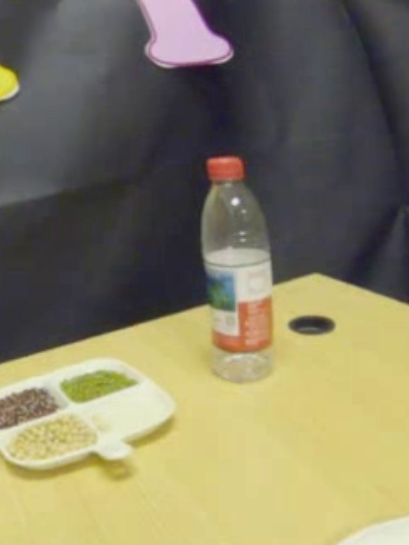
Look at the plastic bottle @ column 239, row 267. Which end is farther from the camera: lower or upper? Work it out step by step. Ends: lower column 242, row 380; upper column 224, row 156
Axis, upper to lower (right, down, forward): x=0.06, y=0.99, z=0.15
Result: the lower end
